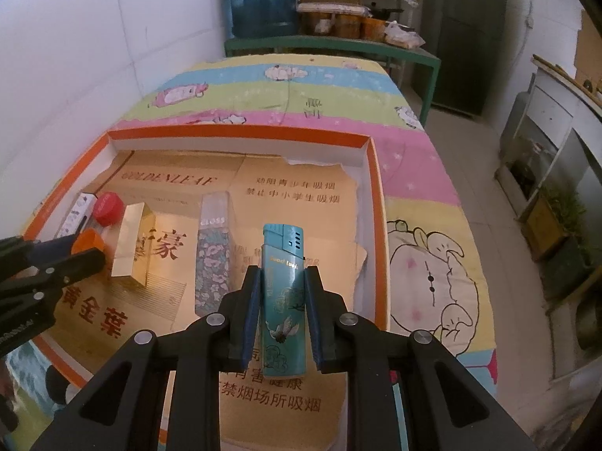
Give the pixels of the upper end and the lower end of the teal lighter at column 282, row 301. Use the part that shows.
column 282, row 224 and column 282, row 377
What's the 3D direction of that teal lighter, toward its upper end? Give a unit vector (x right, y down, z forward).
[-0.03, -0.93, 0.37]
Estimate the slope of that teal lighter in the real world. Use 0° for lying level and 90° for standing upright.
16 degrees
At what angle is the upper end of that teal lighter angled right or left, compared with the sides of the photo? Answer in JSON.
{"direction": "none", "degrees": 0}
